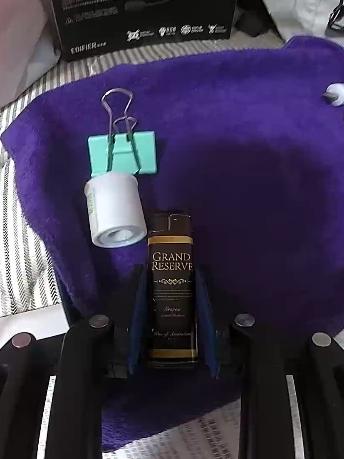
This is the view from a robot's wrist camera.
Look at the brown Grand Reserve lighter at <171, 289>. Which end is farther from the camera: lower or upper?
upper
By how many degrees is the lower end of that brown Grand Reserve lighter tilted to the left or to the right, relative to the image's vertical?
3° right
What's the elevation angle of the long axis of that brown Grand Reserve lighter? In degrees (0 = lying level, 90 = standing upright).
1°
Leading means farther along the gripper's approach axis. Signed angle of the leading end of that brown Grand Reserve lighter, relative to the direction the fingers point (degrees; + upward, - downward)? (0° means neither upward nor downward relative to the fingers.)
45
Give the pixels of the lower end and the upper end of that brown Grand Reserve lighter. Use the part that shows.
<176, 366> and <166, 211>
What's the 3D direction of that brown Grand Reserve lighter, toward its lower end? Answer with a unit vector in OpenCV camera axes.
[0.06, 0.91, -0.42]
